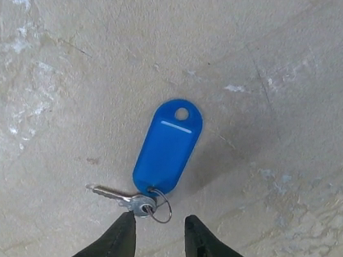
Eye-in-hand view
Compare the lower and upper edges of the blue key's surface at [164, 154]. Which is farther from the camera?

Lower

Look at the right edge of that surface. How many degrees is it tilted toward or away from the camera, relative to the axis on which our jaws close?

Toward by 1°

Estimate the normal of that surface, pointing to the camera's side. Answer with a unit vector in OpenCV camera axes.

(0.00, 0.35, -0.94)

